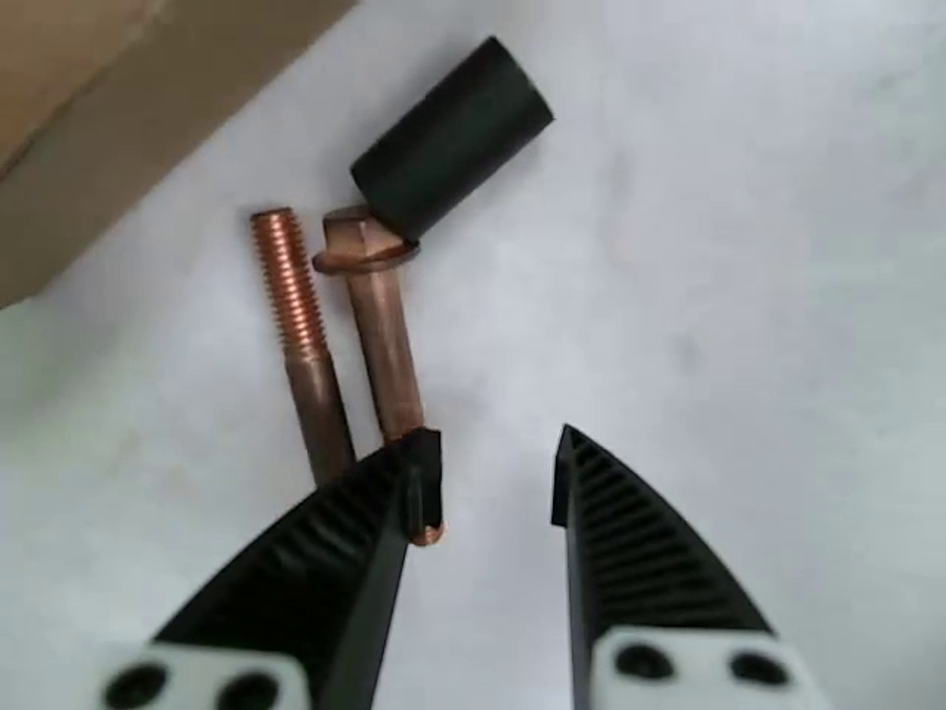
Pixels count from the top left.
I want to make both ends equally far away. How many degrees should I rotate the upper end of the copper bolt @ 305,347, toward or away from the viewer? turn it away from the viewer by 13°
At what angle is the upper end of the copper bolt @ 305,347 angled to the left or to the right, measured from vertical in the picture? left by 13°
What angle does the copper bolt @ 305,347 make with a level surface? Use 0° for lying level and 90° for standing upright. 1°
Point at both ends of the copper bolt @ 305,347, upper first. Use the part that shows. 273,209 and 336,480
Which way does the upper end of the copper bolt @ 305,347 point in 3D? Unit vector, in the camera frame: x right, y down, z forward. x=-0.15, y=-0.95, z=-0.28
